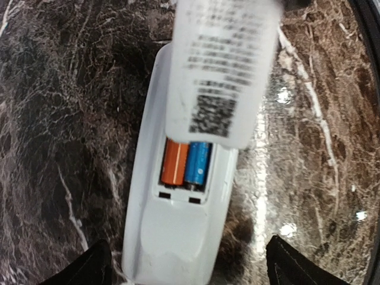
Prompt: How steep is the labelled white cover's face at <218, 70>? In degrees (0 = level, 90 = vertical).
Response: 34 degrees

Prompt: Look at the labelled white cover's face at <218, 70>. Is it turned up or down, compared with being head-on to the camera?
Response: down

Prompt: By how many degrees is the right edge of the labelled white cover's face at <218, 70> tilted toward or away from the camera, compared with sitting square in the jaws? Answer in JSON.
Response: {"direction": "toward", "degrees": 5}

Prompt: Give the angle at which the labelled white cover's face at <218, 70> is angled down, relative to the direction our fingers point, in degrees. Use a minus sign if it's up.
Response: 6

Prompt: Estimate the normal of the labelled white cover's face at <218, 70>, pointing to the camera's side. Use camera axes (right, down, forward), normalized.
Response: [-0.08, 0.50, -0.86]

